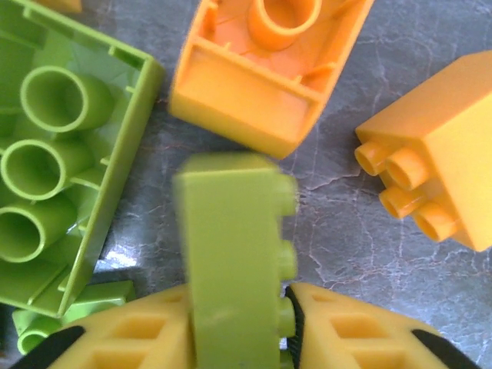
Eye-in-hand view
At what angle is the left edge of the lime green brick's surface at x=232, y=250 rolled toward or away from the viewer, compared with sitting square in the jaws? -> toward the viewer by 7 degrees
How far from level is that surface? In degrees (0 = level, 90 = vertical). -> 1 degree
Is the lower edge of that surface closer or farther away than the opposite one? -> farther away
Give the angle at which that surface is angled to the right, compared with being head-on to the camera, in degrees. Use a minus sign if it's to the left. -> 5
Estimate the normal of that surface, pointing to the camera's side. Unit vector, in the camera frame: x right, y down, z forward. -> (0.12, 0.24, -0.96)
